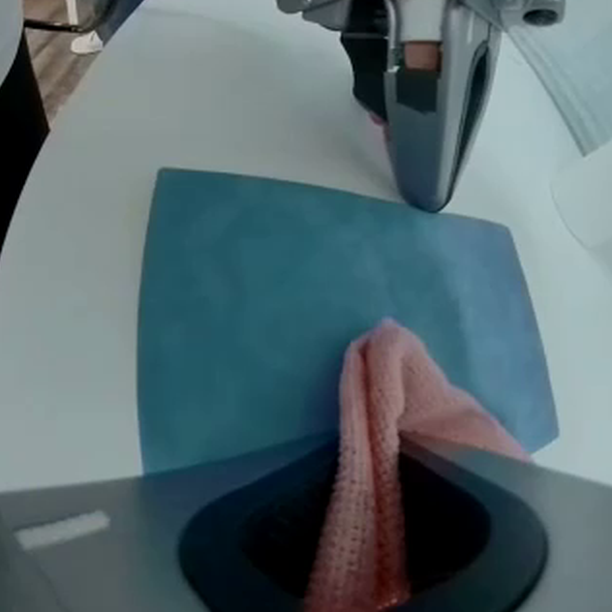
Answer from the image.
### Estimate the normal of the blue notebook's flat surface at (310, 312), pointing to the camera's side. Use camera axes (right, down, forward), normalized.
x=0.25, y=-0.26, z=-0.93

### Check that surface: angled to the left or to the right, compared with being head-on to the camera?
To the right.

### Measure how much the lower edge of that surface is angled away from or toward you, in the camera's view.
14 degrees toward me.

